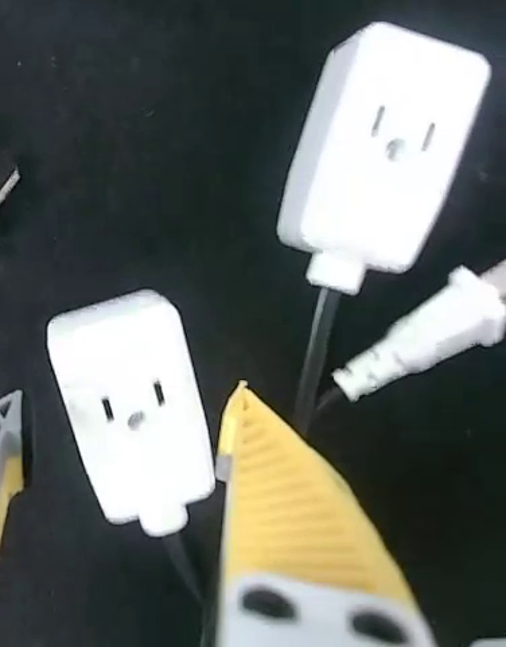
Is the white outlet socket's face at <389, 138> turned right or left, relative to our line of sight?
Right.

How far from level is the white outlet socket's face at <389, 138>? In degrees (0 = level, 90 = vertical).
3 deg.

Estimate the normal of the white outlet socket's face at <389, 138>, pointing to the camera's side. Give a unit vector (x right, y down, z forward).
(0.27, 0.12, -0.96)

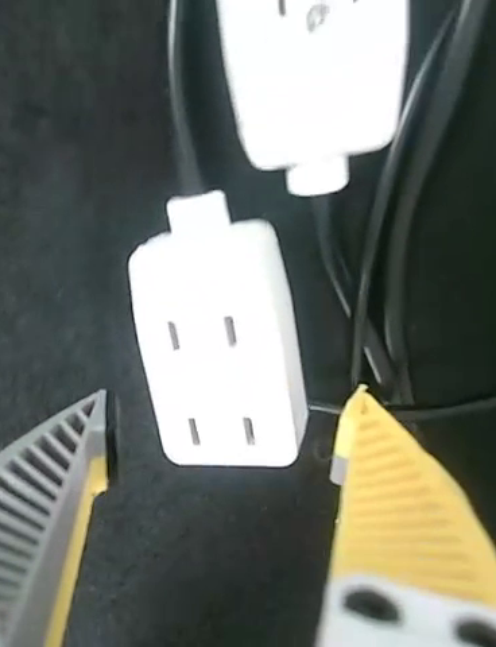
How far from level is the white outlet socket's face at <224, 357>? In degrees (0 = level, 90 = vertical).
13 deg.

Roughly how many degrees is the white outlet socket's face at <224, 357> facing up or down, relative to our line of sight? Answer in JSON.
{"direction": "down", "degrees": 24}

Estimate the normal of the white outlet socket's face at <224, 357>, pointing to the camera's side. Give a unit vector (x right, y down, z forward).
(-0.07, 0.35, -0.93)

